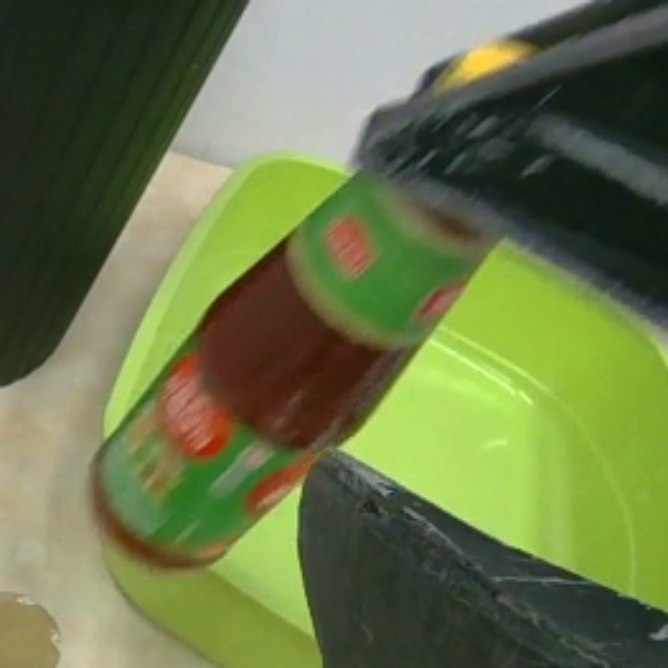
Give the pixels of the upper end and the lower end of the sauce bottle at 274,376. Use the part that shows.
437,195 and 119,548
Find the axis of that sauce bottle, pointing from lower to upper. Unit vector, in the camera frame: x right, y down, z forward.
x=0.56, y=-0.63, z=-0.54
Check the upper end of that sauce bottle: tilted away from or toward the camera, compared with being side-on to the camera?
Toward
